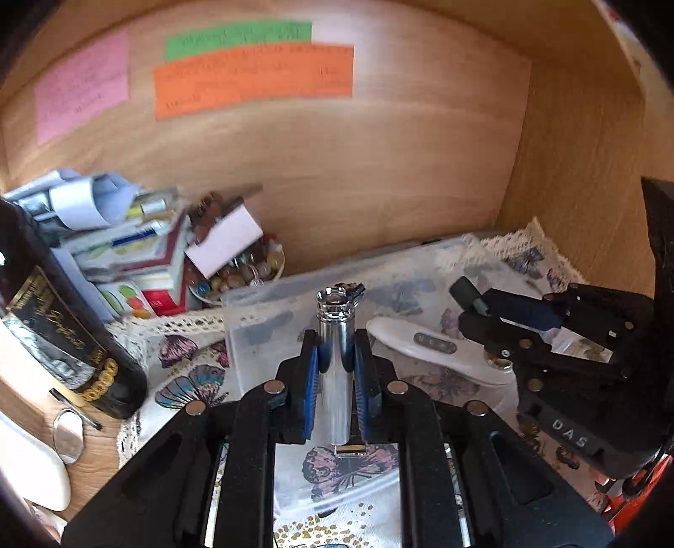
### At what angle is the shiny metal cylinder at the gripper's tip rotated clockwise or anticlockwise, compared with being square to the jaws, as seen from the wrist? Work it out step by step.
Ends: lower (338,445); upper (335,286)
Axis, upper to lower (right, down, forward): (0.02, 0.95, 0.31)
Fingers: (-0.01, -0.27, 0.96)
Result: 1° anticlockwise.

